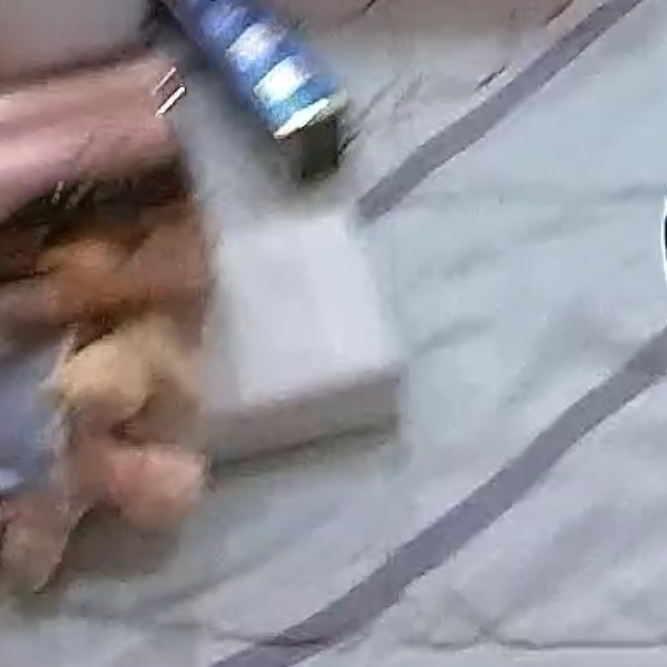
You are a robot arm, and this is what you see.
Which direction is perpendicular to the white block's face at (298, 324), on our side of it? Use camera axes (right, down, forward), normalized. (-0.05, -0.46, -0.88)
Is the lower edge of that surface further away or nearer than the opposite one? Nearer
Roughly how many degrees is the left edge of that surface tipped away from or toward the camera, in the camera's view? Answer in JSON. {"direction": "away", "degrees": 5}
